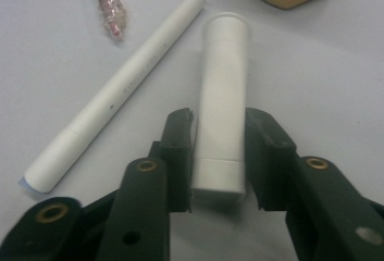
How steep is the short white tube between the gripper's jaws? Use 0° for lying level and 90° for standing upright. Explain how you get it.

Ends: upper (226, 13); lower (218, 206)
Axis, lower to upper (right, down, forward): (0.09, -0.92, 0.38)
Up: (-0.04, -0.49, -0.87)
Result: 6°

